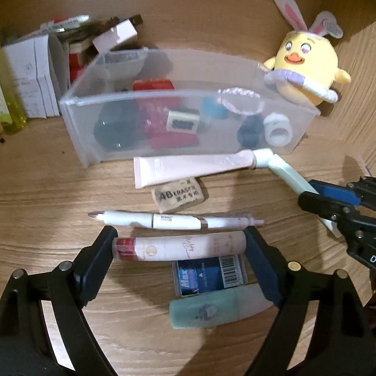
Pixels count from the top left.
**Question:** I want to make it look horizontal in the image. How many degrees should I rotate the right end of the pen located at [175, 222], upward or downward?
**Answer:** turn it upward by 2 degrees

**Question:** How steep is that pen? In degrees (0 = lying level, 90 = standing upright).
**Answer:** 0 degrees

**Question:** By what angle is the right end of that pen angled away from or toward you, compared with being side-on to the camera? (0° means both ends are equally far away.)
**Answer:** away from me by 3 degrees

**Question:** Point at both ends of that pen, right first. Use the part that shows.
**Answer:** [263, 221] and [88, 215]

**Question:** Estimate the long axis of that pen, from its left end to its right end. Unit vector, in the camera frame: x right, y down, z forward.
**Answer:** (0.99, 0.04, 0.11)

